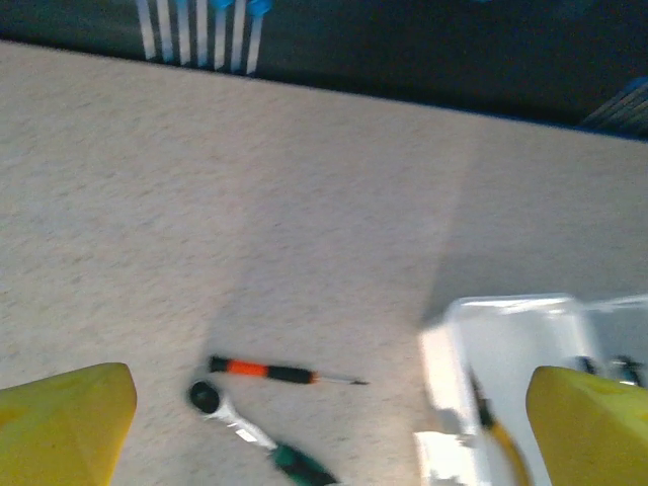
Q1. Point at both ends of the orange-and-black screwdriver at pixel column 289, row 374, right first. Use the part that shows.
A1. column 368, row 383 and column 208, row 363

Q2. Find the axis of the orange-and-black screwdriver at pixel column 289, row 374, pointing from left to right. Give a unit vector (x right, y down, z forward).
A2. [0.93, 0.22, 0.30]

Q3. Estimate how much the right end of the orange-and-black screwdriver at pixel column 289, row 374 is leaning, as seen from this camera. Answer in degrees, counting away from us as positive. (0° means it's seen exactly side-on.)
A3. 17

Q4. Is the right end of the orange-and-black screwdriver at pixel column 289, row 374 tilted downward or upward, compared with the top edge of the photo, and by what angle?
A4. 7 degrees down

